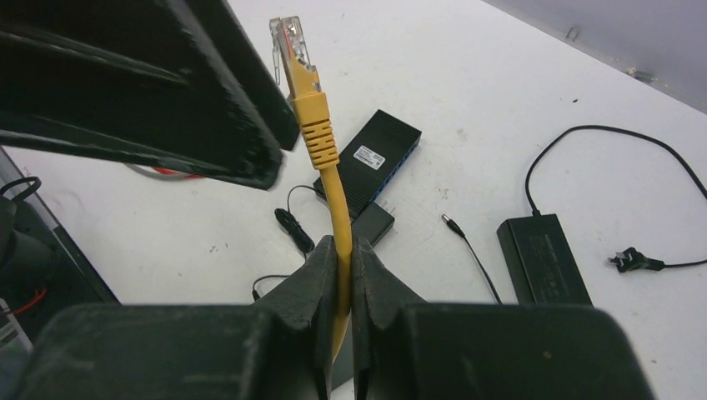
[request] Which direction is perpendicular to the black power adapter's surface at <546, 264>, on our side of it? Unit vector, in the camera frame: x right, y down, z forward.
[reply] x=-0.02, y=-0.46, z=-0.89
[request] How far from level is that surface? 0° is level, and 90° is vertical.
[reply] 1°.
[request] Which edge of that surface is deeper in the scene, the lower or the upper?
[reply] The upper edge.
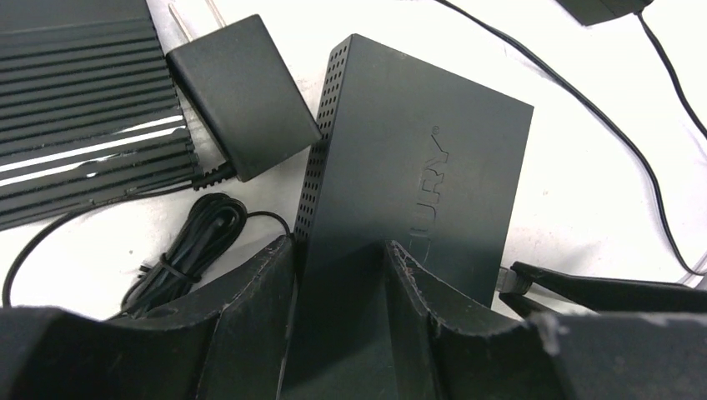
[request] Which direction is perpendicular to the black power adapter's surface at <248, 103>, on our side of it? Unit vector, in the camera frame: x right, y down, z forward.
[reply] x=0.39, y=0.09, z=-0.92
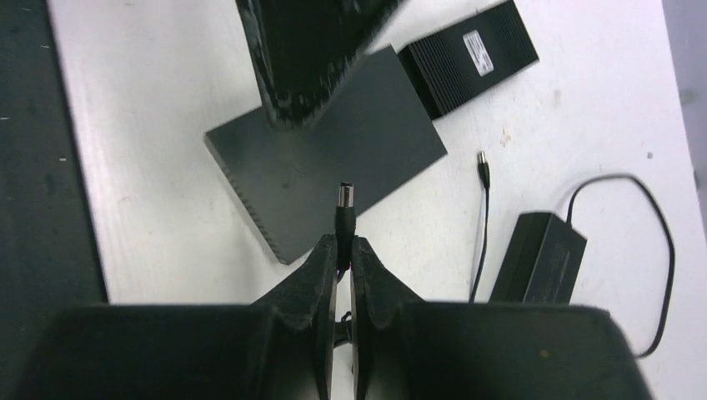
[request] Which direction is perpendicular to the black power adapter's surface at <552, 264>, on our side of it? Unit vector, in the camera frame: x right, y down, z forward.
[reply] x=0.40, y=-0.08, z=-0.91
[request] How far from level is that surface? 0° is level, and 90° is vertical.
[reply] 1°.
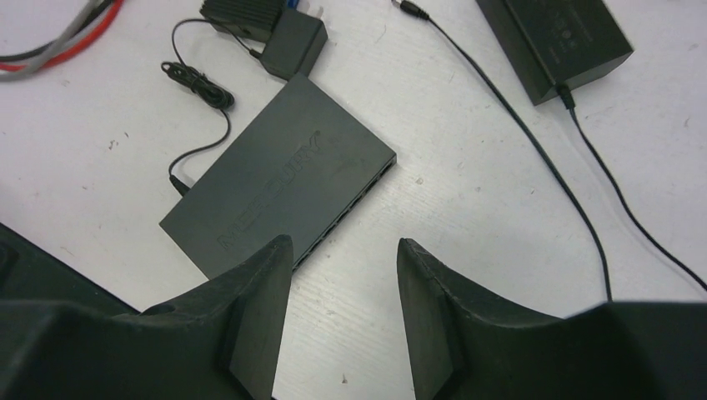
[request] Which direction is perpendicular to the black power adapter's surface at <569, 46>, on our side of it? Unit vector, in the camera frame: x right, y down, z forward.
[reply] x=-0.14, y=-0.14, z=-0.98
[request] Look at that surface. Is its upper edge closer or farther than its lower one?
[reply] Farther.
